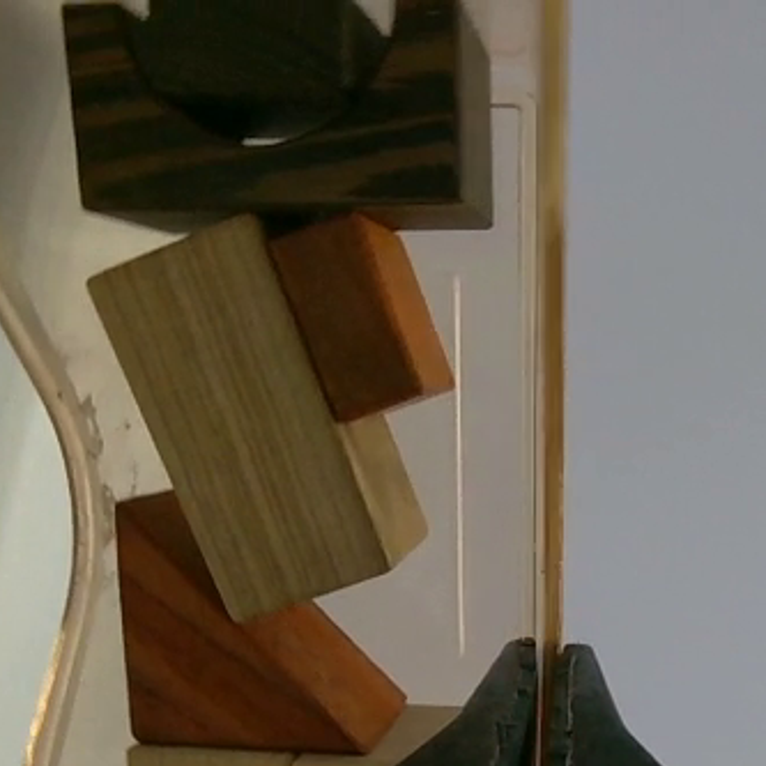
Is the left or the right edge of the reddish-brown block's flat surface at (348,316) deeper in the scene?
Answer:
The left edge.
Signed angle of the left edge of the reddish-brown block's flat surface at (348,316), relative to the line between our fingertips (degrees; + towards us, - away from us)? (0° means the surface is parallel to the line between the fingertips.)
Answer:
-2
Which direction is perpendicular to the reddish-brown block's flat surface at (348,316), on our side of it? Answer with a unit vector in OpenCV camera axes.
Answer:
x=-0.25, y=0.13, z=-0.96
